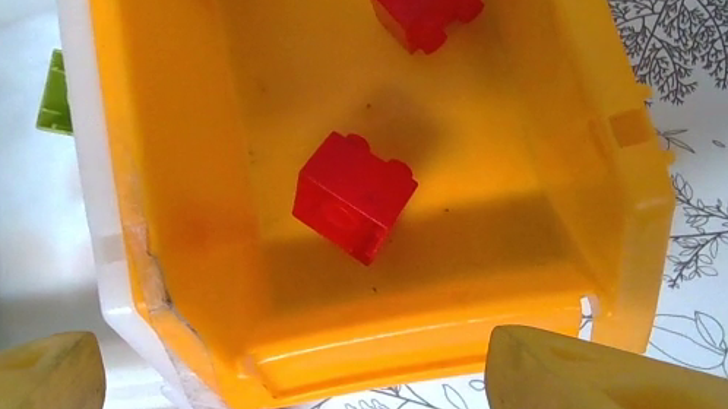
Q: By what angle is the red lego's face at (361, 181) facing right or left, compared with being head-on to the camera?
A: 3° right.
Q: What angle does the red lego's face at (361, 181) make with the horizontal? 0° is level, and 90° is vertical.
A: 17°.
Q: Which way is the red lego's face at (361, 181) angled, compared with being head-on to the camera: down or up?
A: Up.
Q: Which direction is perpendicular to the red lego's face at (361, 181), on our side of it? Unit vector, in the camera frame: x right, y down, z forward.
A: (0.06, -0.24, -0.97)
